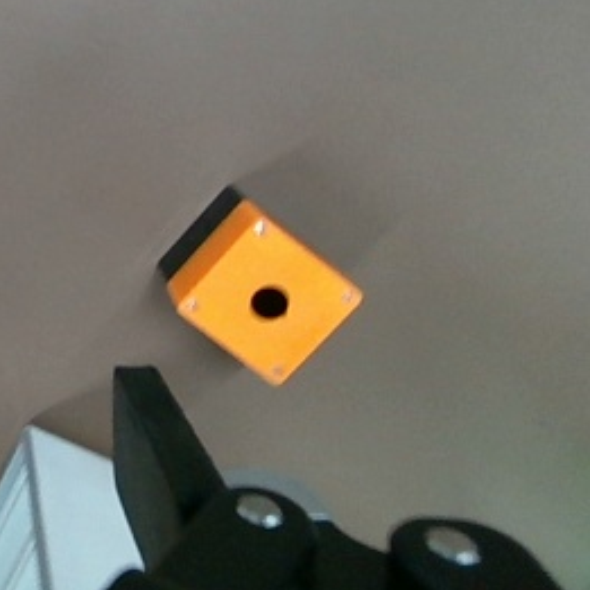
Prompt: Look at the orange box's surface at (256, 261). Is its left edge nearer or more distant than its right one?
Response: nearer

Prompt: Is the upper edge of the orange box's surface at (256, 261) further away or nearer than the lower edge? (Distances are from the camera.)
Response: nearer

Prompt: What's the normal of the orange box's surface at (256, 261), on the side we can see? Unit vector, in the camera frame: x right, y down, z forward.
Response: (0.31, 0.40, -0.86)

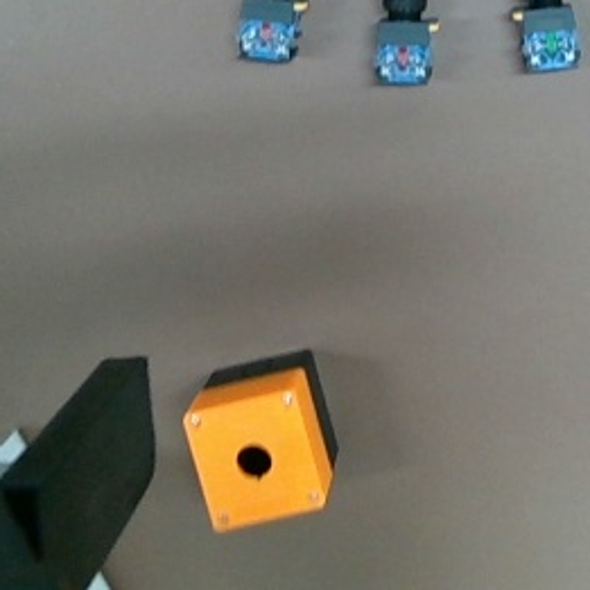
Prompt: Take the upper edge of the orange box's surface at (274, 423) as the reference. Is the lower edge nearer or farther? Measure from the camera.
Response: farther

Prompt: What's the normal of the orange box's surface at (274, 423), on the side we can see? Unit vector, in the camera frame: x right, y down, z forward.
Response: (-0.17, 0.34, -0.93)

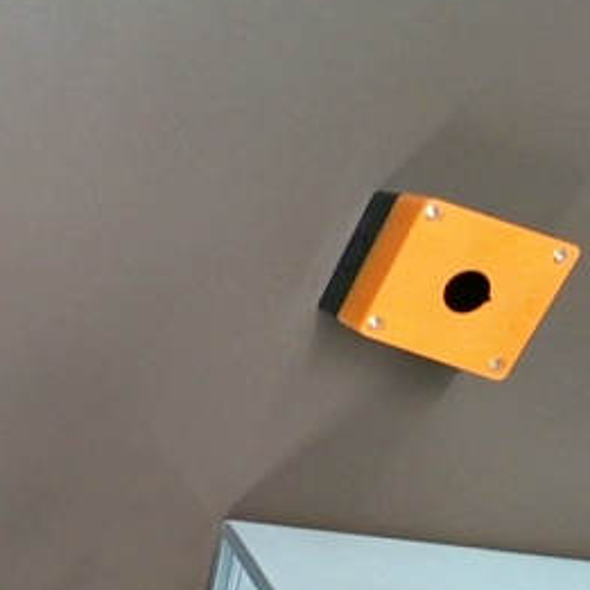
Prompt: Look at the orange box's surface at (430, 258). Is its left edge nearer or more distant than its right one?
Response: nearer

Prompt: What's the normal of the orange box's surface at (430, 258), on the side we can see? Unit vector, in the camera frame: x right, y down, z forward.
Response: (0.30, 0.19, -0.93)

